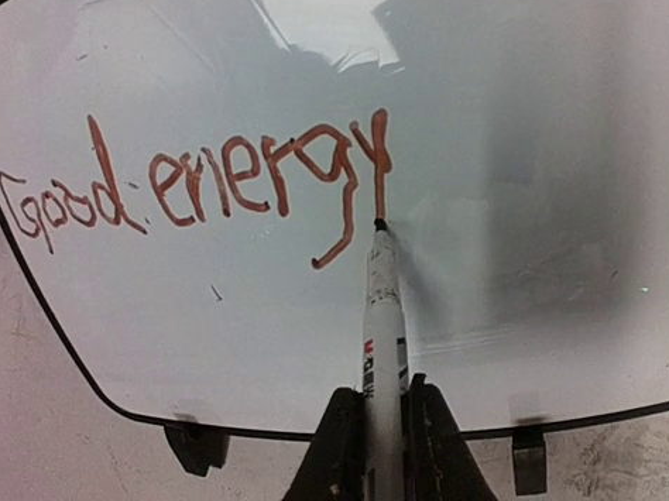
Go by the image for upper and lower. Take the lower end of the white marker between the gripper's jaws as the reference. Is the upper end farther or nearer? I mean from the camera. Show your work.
Ends: upper (382, 219); lower (387, 500)
Axis, lower to upper (right, down, forward): (0.08, -0.48, 0.87)
Result: farther

